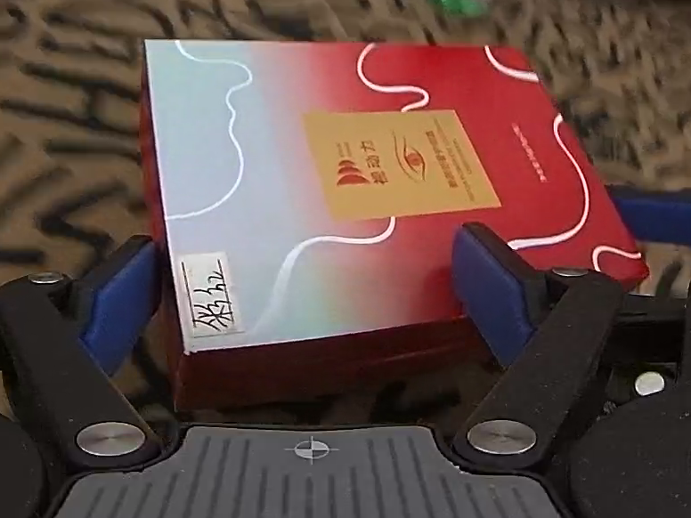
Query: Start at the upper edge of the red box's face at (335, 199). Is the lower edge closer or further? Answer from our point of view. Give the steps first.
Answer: Normal (right, down, forward): (0.25, -0.51, -0.82)
Result: Closer
